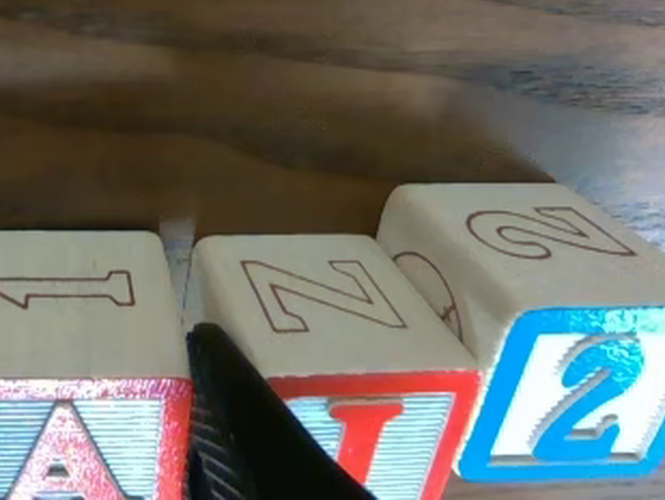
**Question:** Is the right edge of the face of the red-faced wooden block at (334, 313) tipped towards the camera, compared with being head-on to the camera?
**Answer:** no

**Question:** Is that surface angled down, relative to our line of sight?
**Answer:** no

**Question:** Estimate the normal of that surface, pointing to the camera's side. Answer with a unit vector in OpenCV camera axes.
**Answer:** (0.21, -0.82, -0.53)

